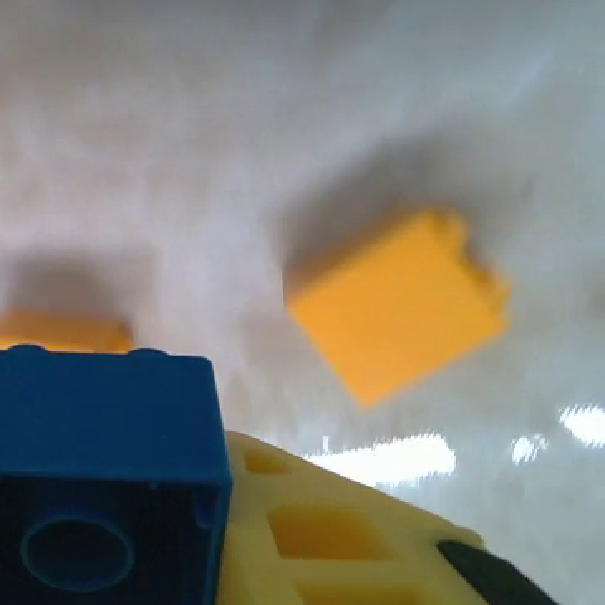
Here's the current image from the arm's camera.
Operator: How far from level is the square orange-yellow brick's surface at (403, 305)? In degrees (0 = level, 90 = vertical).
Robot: 1°
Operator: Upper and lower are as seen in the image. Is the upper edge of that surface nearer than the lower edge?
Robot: yes
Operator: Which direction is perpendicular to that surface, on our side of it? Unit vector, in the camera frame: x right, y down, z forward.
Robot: (0.04, 0.24, -0.97)
